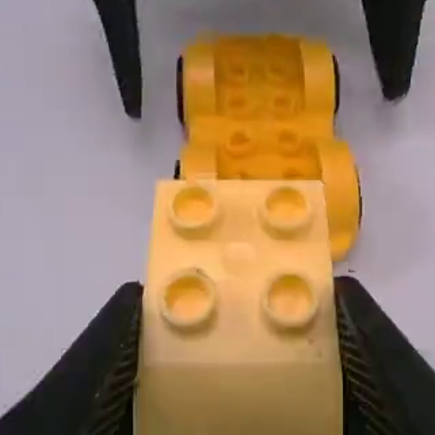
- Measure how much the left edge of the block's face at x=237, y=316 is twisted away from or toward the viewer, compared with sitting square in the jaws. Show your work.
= Normal (right, down, forward): x=-0.09, y=-0.44, z=-0.89
Line between the fingertips: x=1.00, y=0.00, z=-0.06
Result: 2 degrees away
